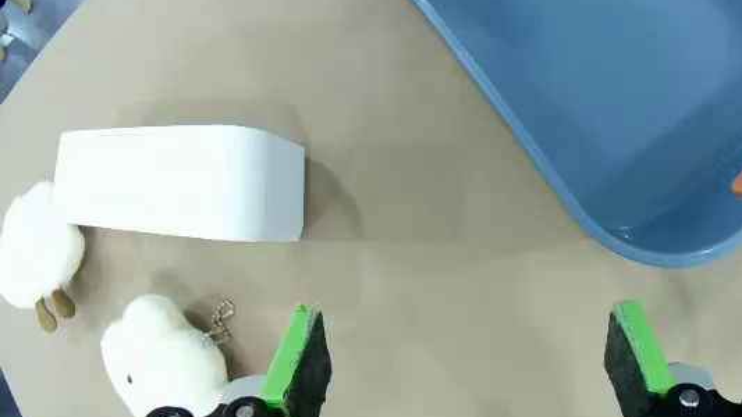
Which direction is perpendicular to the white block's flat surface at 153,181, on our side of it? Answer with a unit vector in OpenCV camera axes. [-0.29, -0.06, -0.96]
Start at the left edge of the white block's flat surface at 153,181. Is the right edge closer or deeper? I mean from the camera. closer
